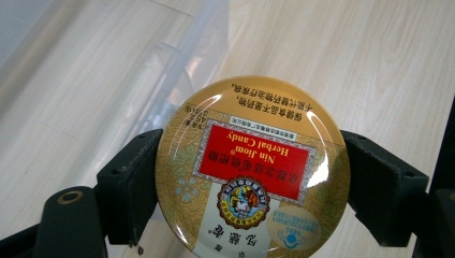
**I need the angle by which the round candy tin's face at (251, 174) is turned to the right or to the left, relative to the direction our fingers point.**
1° to the left

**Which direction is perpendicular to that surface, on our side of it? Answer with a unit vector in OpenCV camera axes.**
(-0.01, -0.08, -1.00)

